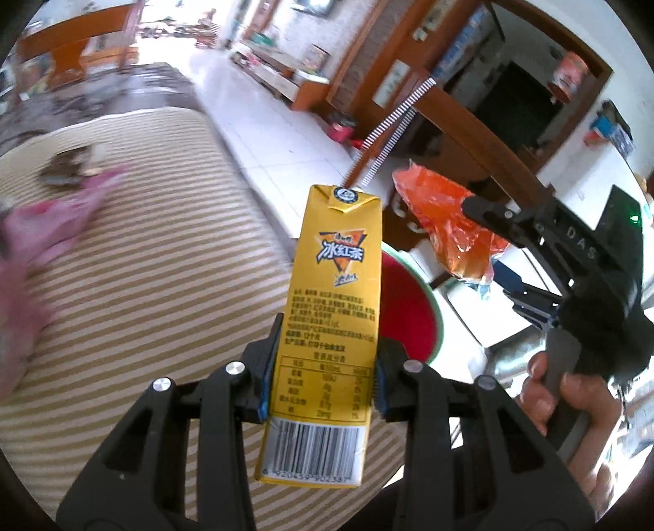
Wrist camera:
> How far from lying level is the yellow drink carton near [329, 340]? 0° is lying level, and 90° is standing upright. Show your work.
Ends: lower [307, 490]; upper [347, 187]
Axis, upper to lower (right, down, forward): (-0.12, 0.89, -0.44)
Up: (0.40, -0.53, -0.75)
Result: 11 deg
